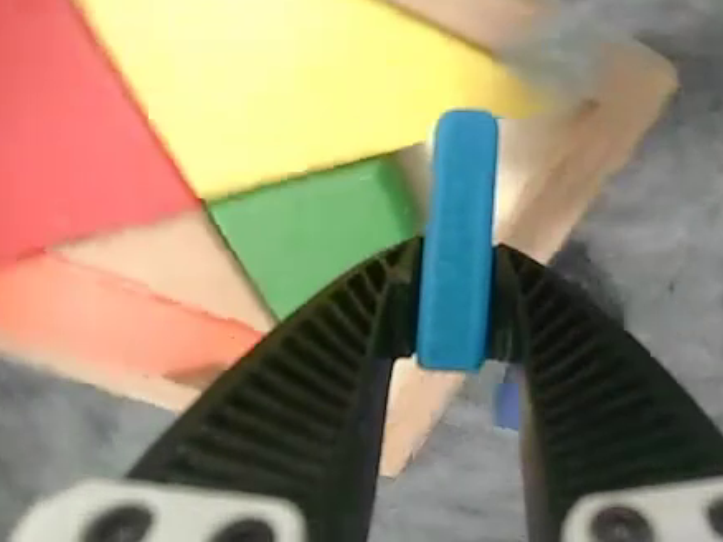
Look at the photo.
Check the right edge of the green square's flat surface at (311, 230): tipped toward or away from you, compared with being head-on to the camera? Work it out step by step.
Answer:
Normal (right, down, forward): [-0.16, 0.65, -0.74]
Result: Toward me.
